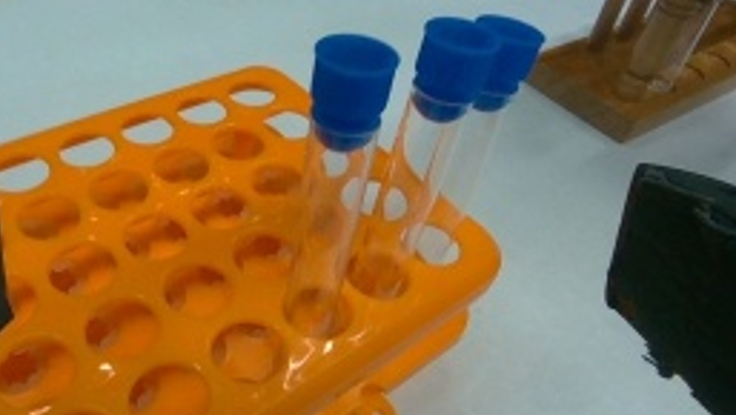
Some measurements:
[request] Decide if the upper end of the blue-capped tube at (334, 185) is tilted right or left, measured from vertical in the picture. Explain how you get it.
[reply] Ends: upper (359, 35); lower (309, 336)
Result: right
